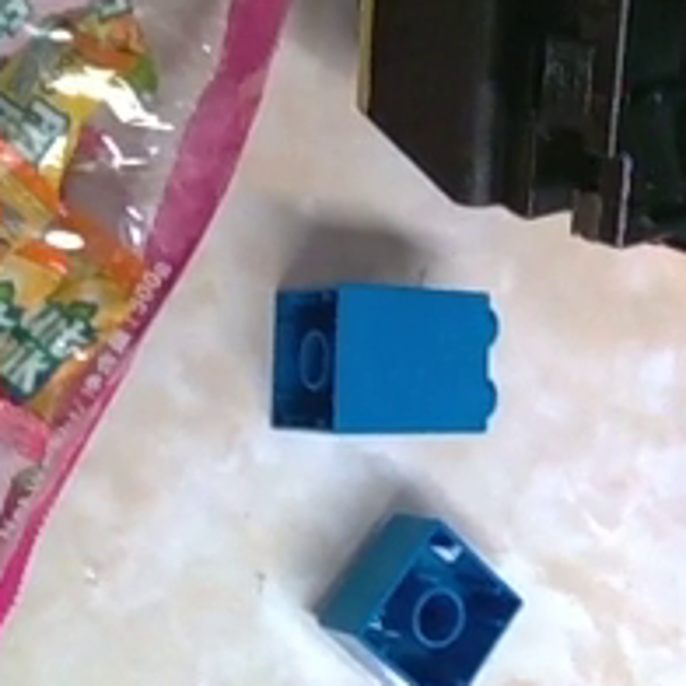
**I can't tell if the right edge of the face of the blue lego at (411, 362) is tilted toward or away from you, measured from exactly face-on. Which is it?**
Away from me.

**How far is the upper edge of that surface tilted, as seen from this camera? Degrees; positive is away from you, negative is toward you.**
-1

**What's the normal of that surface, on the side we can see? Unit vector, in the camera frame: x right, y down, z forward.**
(0.45, 0.01, -0.89)

